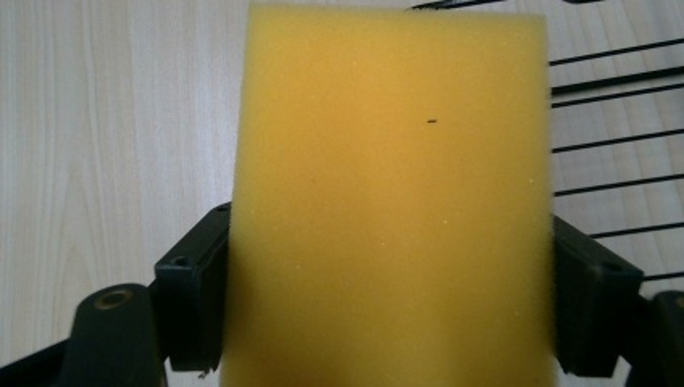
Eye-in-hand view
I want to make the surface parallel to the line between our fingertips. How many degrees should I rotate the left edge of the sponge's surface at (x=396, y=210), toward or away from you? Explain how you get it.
Normal (right, down, forward): (0.01, -0.06, -1.00)
Line between the fingertips: (1.00, 0.01, 0.01)
Result: 0°
